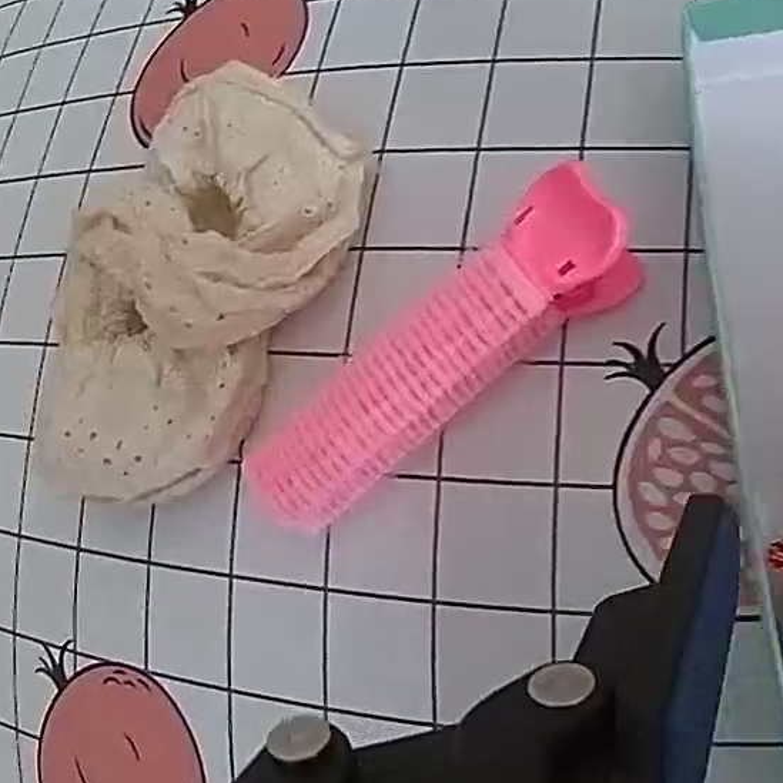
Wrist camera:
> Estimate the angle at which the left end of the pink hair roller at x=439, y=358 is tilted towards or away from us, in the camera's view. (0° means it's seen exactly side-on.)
7 deg away
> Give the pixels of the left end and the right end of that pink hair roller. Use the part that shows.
x=269, y=516 and x=619, y=207
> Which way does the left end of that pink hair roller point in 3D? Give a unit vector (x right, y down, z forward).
[-0.75, 0.64, 0.17]
